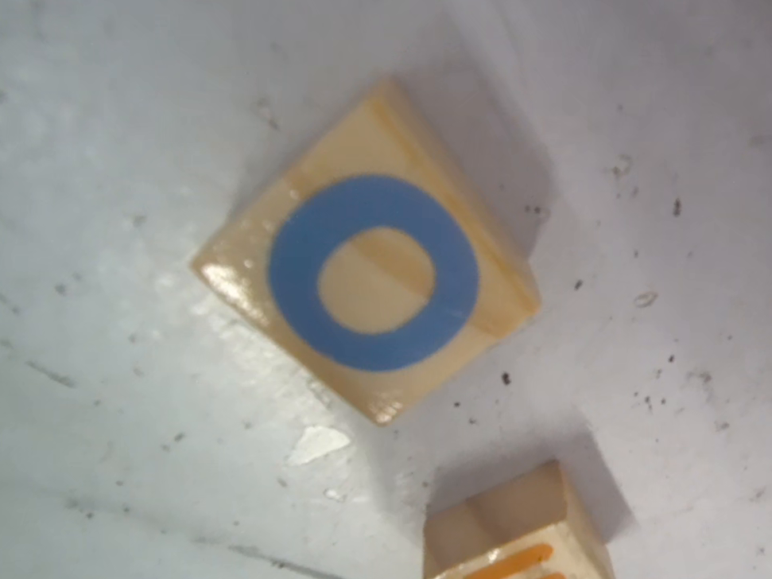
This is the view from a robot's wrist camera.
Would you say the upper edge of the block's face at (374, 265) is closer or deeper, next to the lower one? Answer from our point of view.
Closer
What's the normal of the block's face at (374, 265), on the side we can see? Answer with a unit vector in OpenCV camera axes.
x=-0.11, y=0.42, z=-0.90
